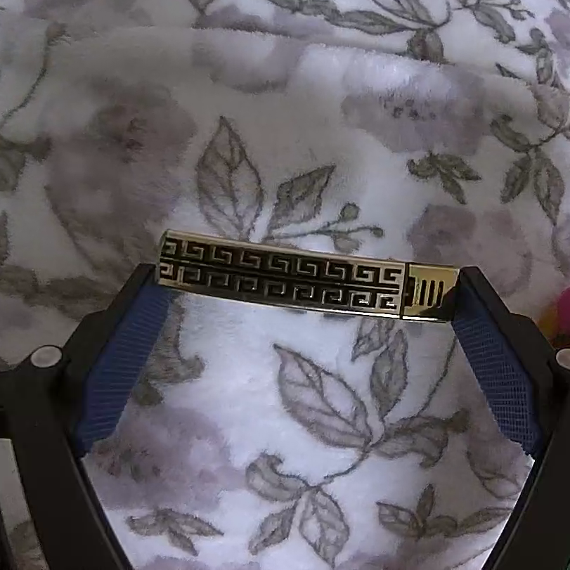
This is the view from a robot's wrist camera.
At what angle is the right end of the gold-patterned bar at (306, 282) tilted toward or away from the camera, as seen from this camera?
away by 5 deg
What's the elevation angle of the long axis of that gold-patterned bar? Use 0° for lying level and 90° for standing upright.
8 deg
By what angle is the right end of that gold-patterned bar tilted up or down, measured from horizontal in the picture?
down by 8 deg
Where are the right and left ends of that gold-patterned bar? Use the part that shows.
(455, 296) and (158, 256)
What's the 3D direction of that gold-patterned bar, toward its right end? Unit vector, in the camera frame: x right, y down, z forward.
x=0.99, y=0.14, z=0.03
